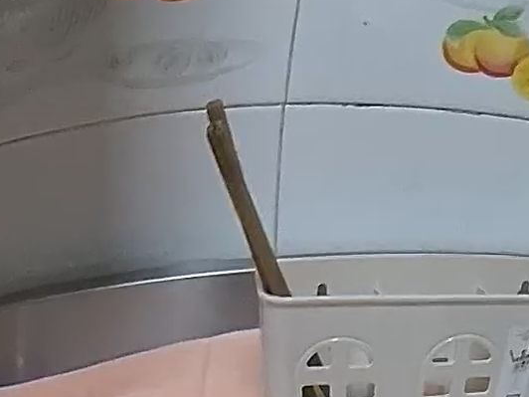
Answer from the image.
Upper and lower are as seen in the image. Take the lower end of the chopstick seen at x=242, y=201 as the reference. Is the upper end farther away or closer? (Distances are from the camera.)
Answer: closer
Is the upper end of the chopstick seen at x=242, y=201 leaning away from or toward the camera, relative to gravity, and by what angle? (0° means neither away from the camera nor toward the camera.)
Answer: toward the camera by 18°
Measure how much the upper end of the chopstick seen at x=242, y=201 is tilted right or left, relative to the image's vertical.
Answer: left by 20°
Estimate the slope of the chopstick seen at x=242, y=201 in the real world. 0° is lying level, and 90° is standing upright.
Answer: 65°
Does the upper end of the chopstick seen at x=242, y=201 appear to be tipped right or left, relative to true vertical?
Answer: left
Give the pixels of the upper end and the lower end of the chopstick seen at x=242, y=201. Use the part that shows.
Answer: x=209, y=102 and x=280, y=300
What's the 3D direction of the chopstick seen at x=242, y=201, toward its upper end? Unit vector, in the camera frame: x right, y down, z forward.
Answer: x=-0.30, y=-0.83, z=-0.47
